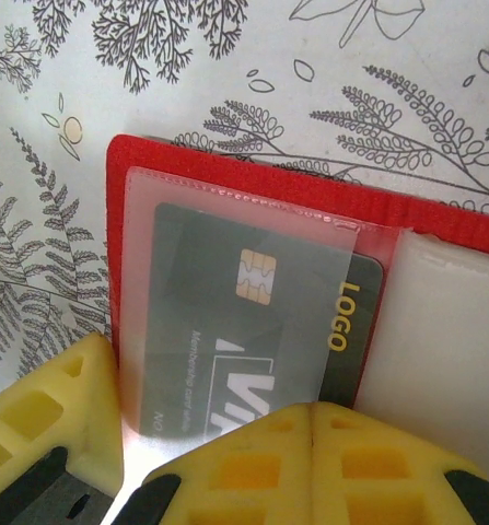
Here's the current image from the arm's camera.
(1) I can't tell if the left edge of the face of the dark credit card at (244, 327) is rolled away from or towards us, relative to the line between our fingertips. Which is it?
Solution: away from us
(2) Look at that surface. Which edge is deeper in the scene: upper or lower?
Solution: the lower edge
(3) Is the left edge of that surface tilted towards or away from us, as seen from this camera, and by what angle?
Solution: away from us by 34°
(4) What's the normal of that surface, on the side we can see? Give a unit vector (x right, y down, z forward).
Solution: [-0.51, 0.26, -0.82]
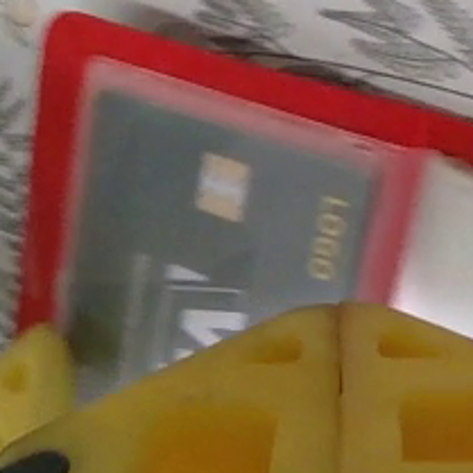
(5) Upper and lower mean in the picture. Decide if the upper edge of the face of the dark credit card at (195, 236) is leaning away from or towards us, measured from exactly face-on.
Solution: towards us
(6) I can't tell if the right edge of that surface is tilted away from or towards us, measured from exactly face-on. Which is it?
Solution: towards us
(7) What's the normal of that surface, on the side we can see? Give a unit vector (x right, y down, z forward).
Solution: [-0.46, 0.36, -0.81]
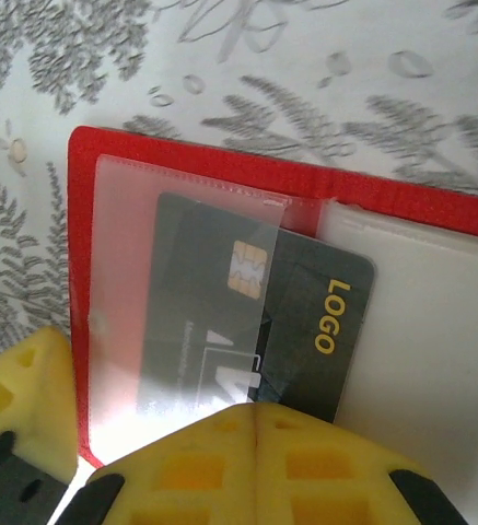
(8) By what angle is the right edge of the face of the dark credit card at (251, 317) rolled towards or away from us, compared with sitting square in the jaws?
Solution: towards us by 31°
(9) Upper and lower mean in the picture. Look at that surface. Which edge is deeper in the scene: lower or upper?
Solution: the lower edge
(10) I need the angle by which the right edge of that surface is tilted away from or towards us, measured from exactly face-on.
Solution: towards us by 32°
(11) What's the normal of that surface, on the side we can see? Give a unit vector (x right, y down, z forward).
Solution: [-0.54, 0.18, -0.82]
